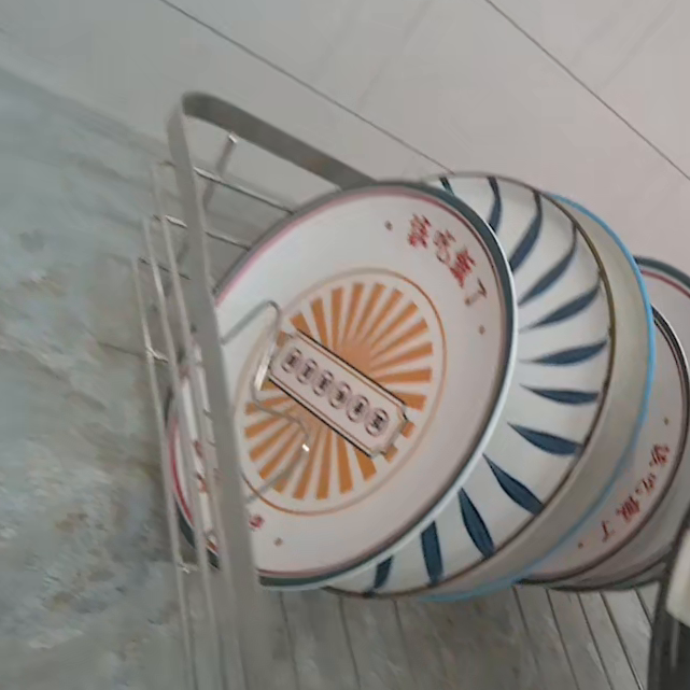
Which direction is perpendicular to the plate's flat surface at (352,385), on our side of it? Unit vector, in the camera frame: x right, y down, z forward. [-0.60, -0.43, -0.68]
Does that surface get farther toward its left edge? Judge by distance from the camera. yes
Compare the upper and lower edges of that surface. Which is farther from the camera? the upper edge
